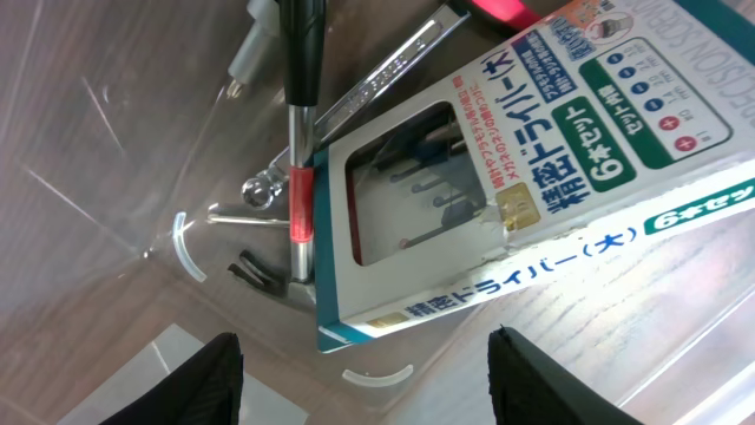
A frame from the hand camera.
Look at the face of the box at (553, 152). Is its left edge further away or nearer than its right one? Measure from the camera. further away
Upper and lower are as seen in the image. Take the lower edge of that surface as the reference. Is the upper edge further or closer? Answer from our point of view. further
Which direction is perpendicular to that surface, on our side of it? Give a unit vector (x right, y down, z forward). x=-0.53, y=-0.41, z=-0.74
